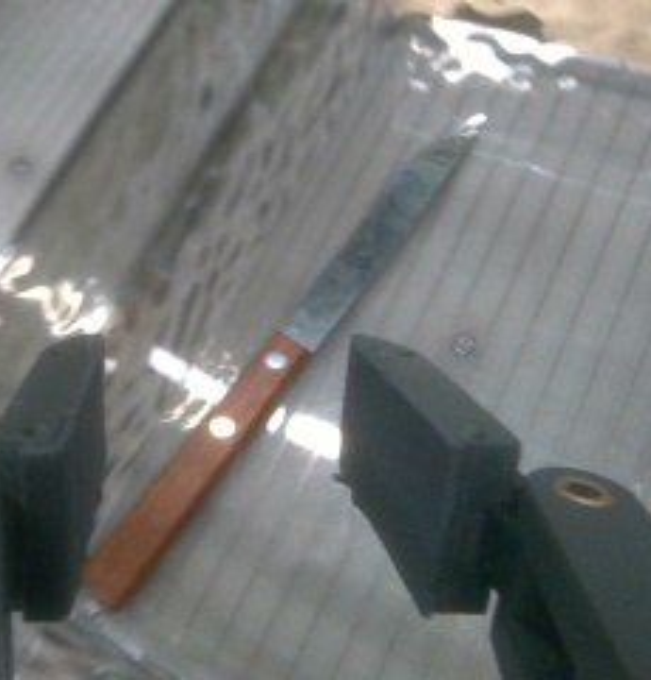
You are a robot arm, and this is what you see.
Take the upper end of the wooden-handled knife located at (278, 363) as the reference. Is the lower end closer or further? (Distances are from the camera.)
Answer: Closer.
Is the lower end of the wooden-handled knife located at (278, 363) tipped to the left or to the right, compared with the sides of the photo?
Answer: Left.
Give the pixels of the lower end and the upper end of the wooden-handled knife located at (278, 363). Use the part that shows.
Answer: (94, 597) and (475, 111)
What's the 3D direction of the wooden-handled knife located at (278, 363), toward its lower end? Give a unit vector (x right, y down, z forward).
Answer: x=-0.55, y=0.74, z=-0.39
